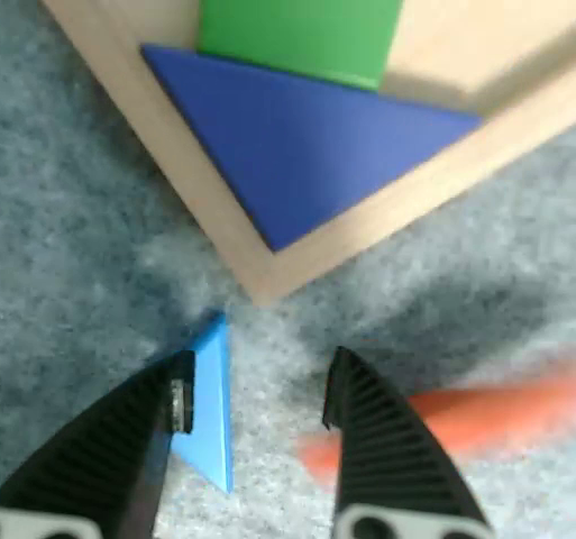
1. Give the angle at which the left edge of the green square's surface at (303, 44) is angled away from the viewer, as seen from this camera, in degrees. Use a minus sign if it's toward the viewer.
-7
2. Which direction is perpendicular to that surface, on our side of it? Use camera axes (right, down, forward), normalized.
[0.10, 0.41, -0.91]
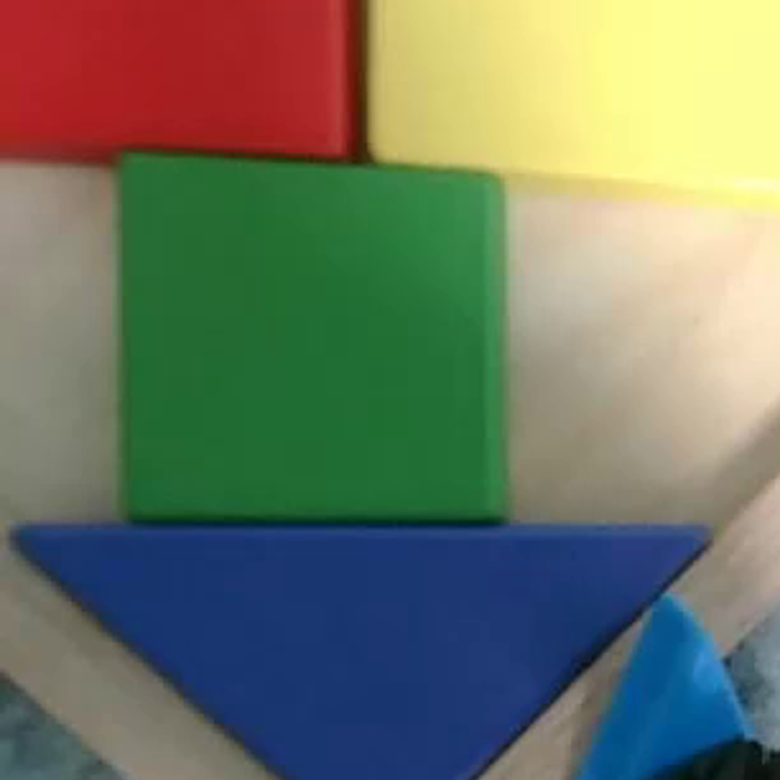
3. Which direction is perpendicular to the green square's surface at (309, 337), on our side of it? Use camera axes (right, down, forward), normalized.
[-0.14, -0.11, -0.98]
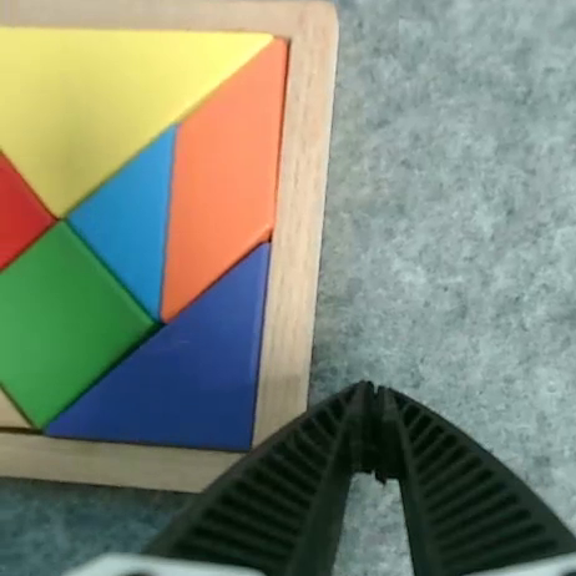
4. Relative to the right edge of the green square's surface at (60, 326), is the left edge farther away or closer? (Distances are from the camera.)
Farther away
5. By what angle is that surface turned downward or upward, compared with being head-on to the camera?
5 degrees up
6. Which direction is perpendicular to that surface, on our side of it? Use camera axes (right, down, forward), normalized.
[-0.26, -0.13, -0.96]
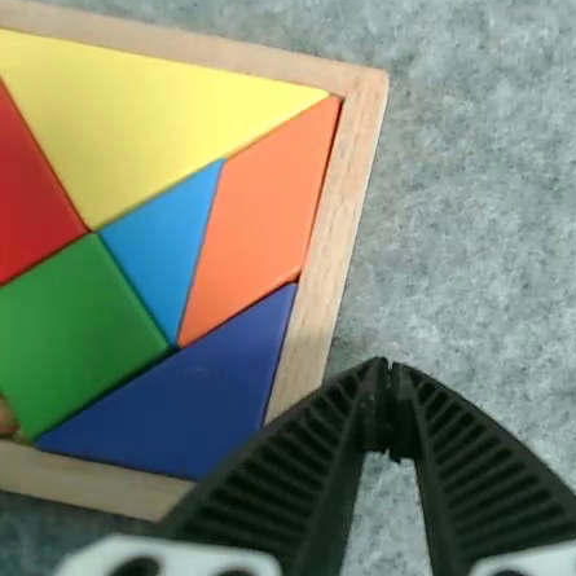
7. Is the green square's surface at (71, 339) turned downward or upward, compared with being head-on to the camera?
Up
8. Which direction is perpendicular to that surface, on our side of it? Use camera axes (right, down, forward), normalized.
[-0.18, -0.21, -0.96]
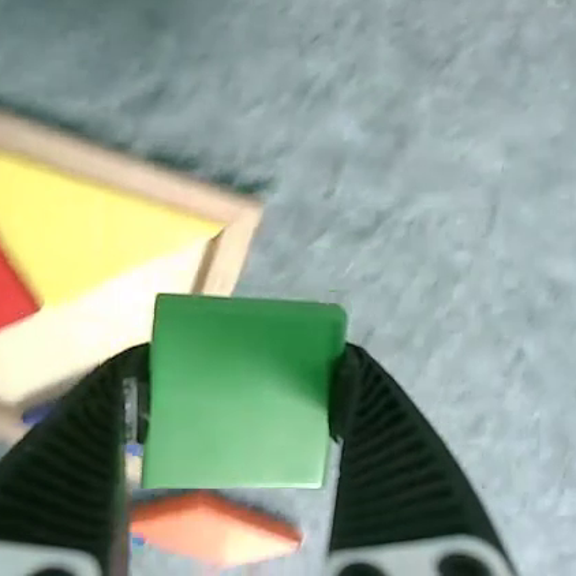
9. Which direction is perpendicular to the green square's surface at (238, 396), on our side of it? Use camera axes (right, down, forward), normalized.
[0.12, 0.18, -0.98]
